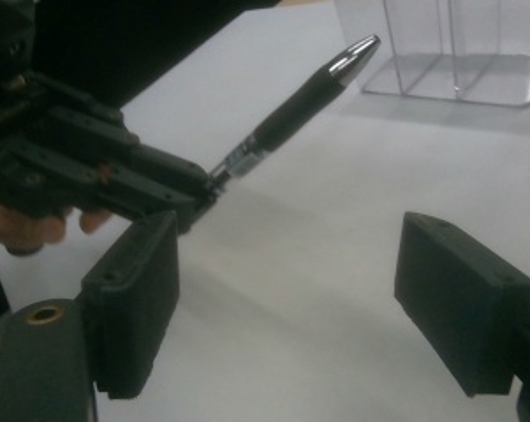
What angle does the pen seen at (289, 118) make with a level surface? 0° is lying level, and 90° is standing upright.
25 deg
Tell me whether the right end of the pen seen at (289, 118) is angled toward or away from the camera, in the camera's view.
toward
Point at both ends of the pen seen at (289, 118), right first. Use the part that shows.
(379, 39) and (209, 188)
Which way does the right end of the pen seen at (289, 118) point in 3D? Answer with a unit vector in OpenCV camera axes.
x=0.69, y=-0.50, z=-0.53
